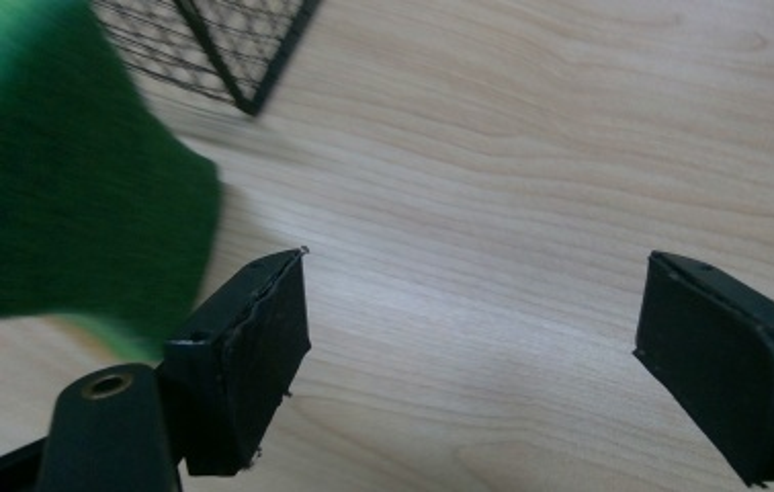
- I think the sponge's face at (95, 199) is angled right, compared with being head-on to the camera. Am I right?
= Yep.
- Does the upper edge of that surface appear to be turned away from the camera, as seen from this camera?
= Nope.
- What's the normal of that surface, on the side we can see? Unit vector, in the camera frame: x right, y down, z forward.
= x=0.98, y=0.18, z=-0.08
